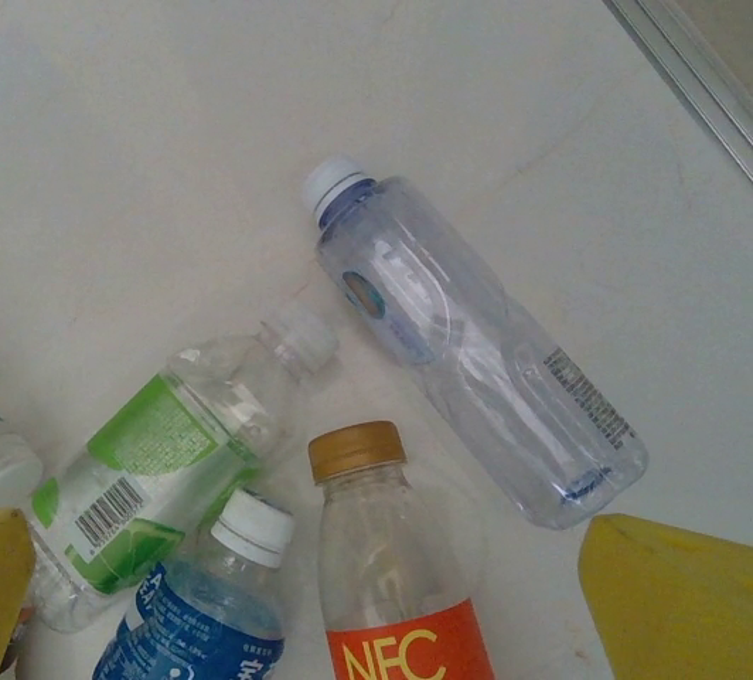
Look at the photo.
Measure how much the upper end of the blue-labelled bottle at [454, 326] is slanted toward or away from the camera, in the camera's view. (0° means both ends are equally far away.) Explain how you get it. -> Ends: upper [319, 166]; lower [604, 506]
Axis, lower to upper (right, down, forward): [-0.60, -0.78, 0.19]
Result: away by 8 degrees
